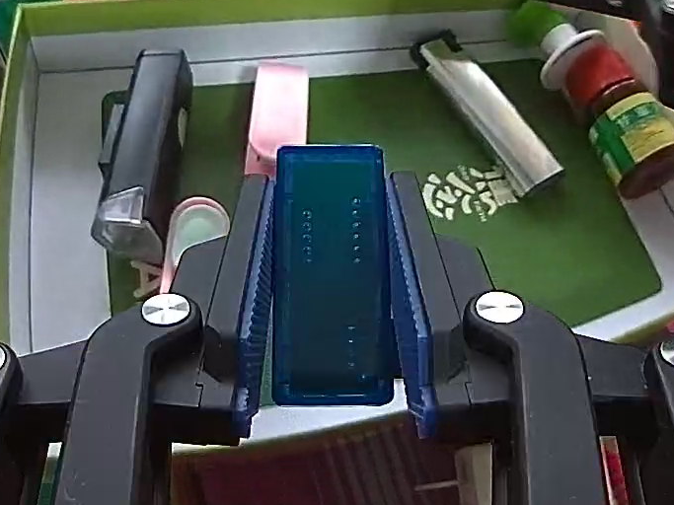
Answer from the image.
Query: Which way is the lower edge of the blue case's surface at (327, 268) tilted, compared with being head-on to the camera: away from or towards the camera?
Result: Towards
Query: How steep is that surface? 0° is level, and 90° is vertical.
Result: 14 degrees
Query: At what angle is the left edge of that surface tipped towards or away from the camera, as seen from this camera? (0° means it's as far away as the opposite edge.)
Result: 1 degree away
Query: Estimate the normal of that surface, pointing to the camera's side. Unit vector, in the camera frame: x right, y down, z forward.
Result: [0.00, -0.20, -0.98]
